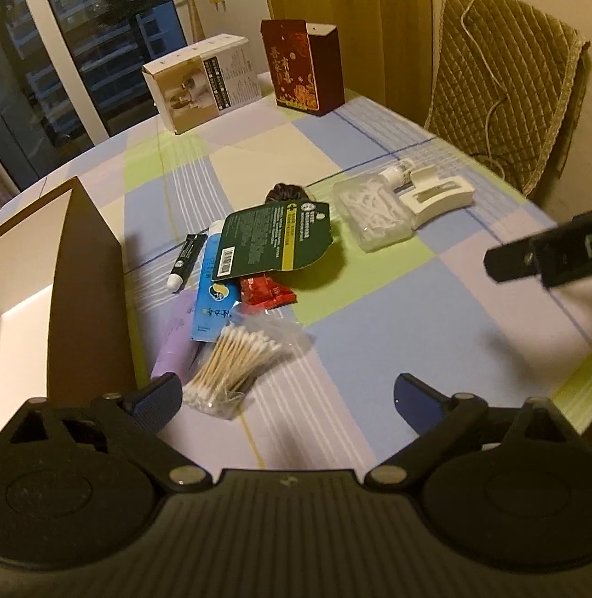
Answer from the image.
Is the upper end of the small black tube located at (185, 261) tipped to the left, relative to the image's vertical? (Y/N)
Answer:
N
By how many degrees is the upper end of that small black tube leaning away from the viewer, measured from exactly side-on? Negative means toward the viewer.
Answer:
38
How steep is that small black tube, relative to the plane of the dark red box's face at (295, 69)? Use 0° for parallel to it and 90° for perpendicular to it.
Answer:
56°
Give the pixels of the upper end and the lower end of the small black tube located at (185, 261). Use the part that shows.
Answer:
(200, 229) and (171, 293)
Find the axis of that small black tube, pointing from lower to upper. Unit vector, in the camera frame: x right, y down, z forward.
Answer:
x=0.13, y=-0.79, z=0.60
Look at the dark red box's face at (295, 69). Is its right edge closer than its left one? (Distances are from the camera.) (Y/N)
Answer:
Y
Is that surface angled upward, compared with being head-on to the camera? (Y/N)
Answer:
N
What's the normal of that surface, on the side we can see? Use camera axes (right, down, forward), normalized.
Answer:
x=-0.65, y=0.66, z=-0.37
